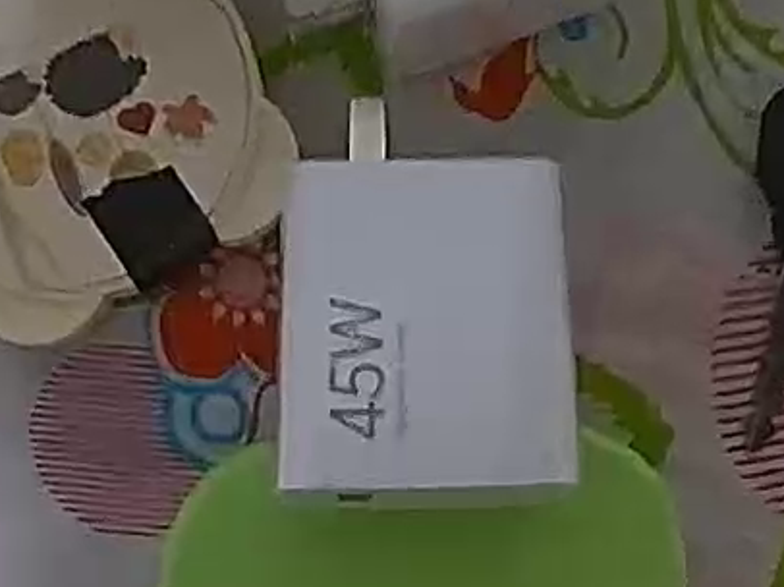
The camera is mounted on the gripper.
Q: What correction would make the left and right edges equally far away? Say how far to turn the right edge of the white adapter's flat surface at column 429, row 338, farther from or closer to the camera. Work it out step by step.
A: Normal (right, down, forward): [0.03, -0.27, -0.96]
Result: Turn it closer to the camera by 4°.
